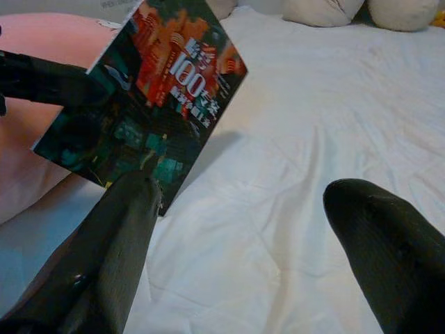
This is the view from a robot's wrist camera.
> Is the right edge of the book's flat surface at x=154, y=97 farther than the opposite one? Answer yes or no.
yes
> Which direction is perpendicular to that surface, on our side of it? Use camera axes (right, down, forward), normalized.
x=0.67, y=0.29, z=-0.68
